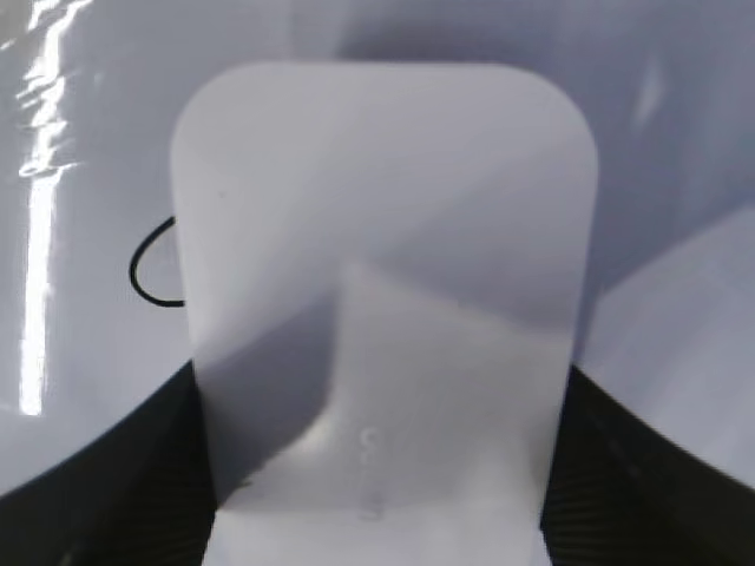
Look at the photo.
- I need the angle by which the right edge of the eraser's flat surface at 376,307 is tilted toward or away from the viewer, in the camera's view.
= 1° toward the viewer.
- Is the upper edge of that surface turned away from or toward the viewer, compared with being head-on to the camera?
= Toward the viewer.
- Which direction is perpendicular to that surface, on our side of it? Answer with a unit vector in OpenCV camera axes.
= x=-0.02, y=0.39, z=-0.92
